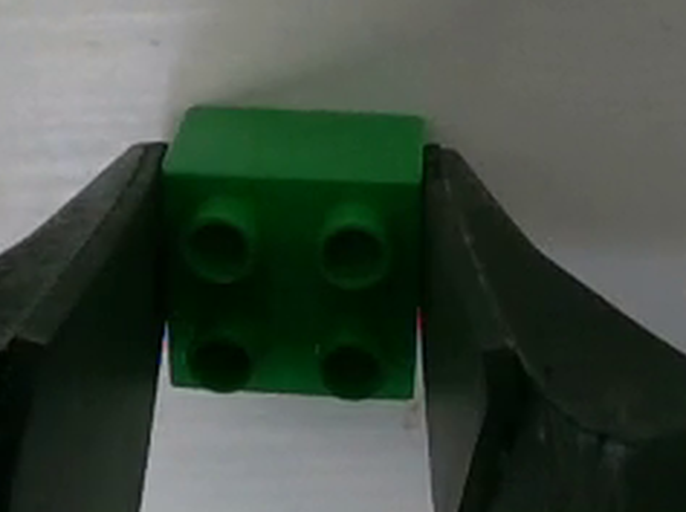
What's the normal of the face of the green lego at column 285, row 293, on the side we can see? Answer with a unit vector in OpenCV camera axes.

(-0.05, 0.46, -0.89)

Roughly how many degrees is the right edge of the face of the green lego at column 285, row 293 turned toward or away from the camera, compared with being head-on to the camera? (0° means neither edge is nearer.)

toward by 7 deg

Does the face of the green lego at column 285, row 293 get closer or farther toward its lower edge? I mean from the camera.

farther

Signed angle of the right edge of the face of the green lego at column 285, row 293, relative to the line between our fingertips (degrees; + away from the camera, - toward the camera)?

-3

